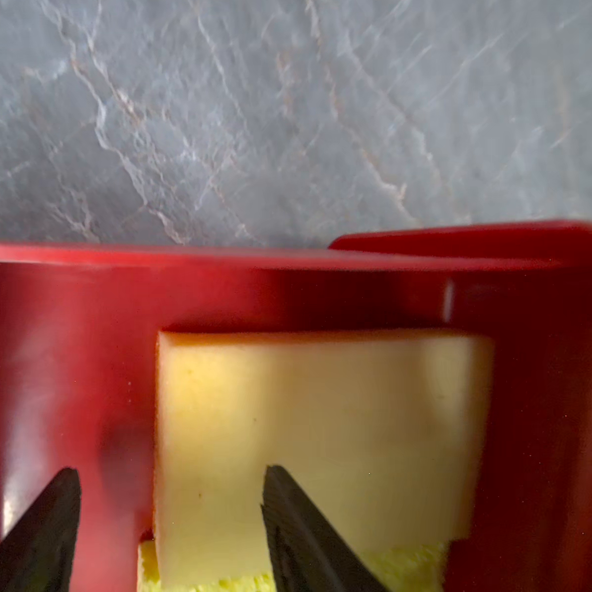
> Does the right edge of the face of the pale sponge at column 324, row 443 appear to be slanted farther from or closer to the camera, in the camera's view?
Farther.
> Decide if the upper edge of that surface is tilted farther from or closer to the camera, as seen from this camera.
Closer.
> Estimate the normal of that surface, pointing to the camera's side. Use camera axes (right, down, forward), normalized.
x=0.49, y=0.11, z=-0.87
